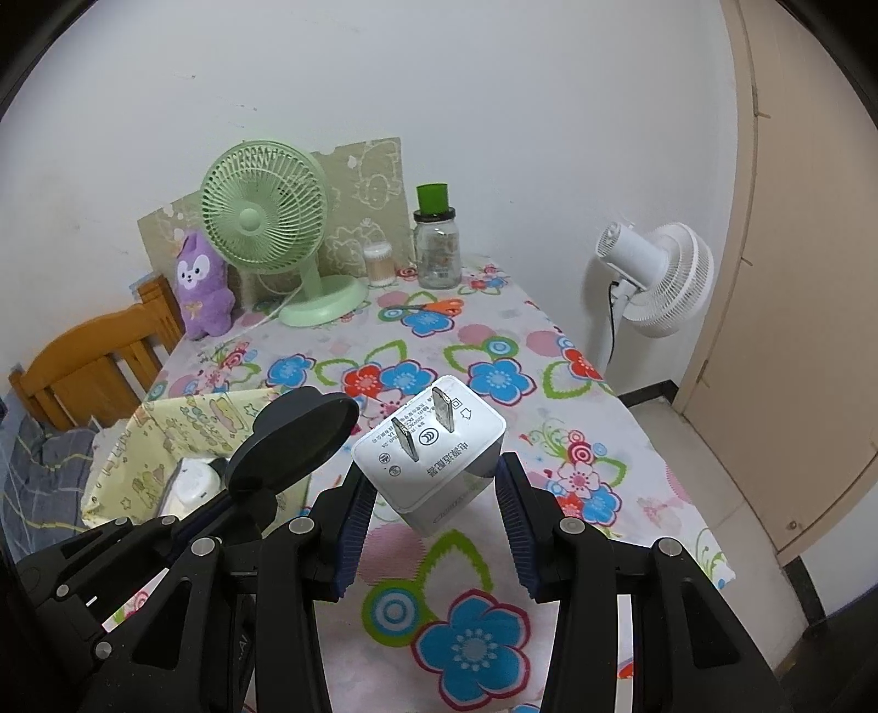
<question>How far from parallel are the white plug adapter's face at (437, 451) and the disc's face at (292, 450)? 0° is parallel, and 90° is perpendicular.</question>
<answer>90°</answer>
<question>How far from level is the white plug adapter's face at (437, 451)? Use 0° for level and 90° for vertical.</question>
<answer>14°</answer>
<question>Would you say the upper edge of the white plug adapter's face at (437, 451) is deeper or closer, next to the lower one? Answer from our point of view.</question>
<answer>deeper</answer>
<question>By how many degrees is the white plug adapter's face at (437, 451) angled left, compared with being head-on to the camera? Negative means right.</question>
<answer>3</answer>
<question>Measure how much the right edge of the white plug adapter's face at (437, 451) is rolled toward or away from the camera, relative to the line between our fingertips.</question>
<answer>3° toward</answer>
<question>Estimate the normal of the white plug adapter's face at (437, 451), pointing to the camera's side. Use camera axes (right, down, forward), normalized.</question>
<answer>(-0.05, -0.63, -0.78)</answer>
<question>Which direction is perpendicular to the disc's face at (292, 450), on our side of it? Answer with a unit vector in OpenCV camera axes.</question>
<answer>(0.74, 0.50, -0.45)</answer>
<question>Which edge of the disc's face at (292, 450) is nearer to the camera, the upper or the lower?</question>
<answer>upper</answer>
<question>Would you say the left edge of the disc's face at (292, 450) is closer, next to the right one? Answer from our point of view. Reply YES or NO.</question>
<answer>YES</answer>
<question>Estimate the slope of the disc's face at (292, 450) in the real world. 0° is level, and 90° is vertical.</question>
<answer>79°</answer>
